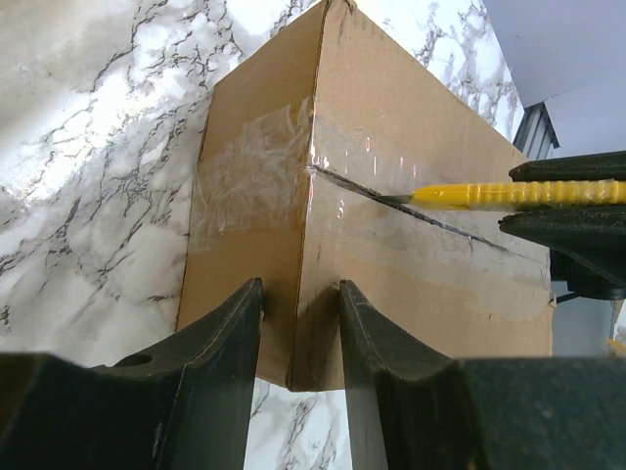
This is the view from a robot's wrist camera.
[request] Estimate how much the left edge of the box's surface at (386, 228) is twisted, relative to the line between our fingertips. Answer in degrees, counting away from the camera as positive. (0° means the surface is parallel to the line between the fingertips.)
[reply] -42
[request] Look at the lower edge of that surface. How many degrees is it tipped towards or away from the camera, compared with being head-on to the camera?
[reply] 7 degrees towards
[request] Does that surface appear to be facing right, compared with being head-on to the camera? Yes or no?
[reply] Yes
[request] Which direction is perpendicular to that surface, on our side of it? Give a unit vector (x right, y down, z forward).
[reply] [0.67, -0.07, -0.74]
